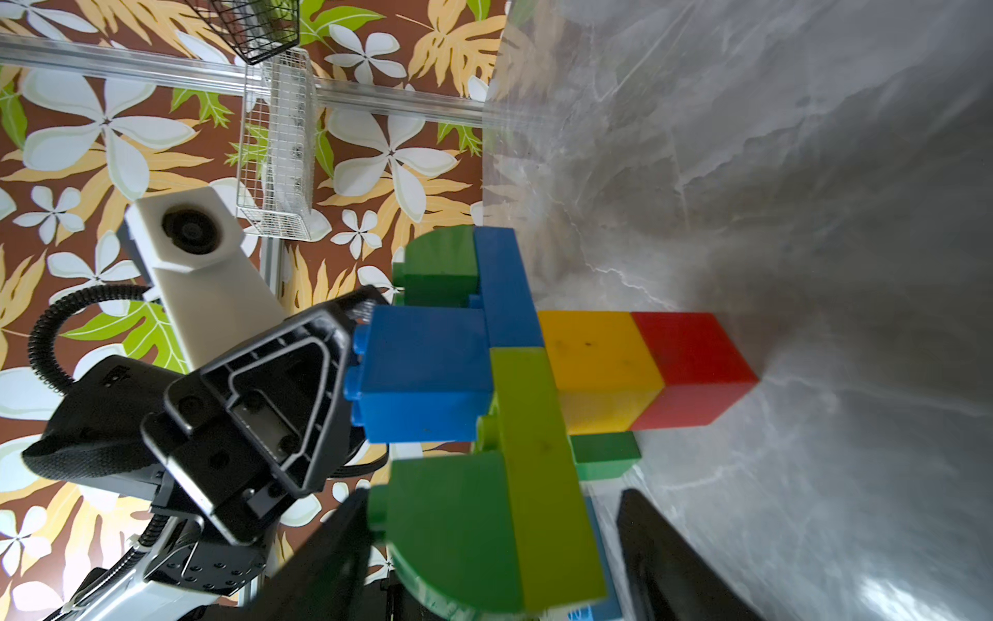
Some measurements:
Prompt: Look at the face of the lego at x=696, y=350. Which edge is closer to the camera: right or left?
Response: The left edge

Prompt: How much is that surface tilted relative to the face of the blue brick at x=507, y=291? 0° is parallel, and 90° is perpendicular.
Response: 1 degree

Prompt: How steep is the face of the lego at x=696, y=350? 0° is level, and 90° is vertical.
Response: 88 degrees

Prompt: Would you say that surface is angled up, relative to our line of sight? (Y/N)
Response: Y

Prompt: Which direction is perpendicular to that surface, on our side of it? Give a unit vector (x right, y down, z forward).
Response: (0.13, -0.68, -0.72)

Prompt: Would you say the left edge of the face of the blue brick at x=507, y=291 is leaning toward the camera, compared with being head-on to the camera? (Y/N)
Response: Y

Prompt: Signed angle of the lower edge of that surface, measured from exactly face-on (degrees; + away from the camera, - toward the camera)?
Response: -47

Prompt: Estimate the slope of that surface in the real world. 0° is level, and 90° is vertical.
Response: 87 degrees

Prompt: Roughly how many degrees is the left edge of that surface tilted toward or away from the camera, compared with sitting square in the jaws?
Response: 6 degrees toward the camera

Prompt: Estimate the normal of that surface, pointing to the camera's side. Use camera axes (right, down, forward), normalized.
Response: (0.11, -0.69, -0.71)

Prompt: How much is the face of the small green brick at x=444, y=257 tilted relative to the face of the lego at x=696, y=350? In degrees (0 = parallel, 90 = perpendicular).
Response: 1 degree

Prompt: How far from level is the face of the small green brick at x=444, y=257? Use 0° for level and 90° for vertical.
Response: 87 degrees

